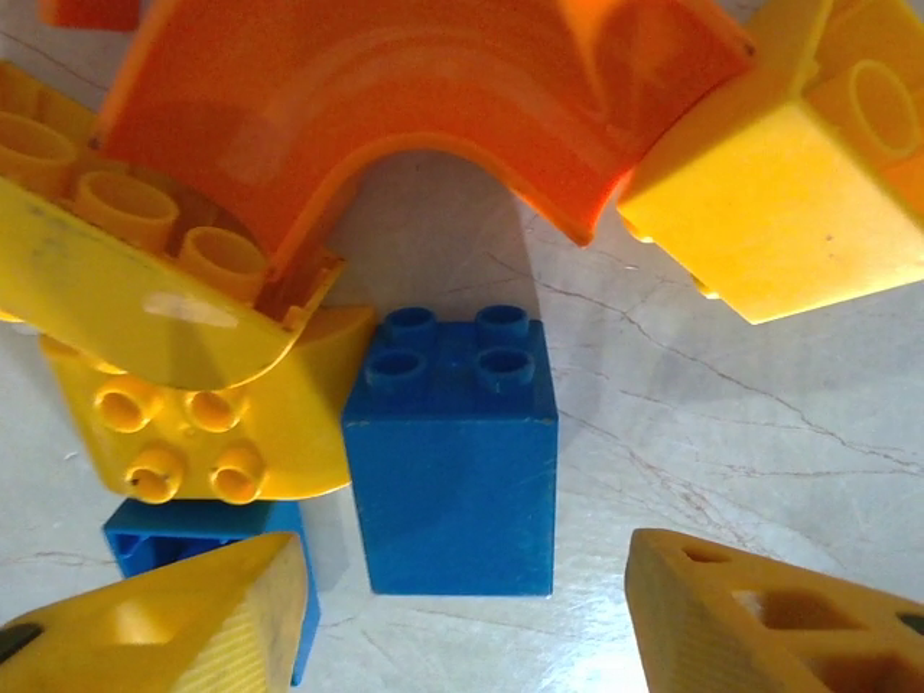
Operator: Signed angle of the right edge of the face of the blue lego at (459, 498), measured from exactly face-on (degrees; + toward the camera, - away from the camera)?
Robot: 6
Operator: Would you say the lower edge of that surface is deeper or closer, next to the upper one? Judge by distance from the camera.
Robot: deeper
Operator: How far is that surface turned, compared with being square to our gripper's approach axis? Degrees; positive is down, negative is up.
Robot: 1
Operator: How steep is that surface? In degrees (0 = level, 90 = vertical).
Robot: 2 degrees
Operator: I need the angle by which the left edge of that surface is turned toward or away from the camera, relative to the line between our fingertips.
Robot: 5 degrees away
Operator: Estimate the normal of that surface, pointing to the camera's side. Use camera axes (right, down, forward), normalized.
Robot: (-0.08, 0.45, -0.89)
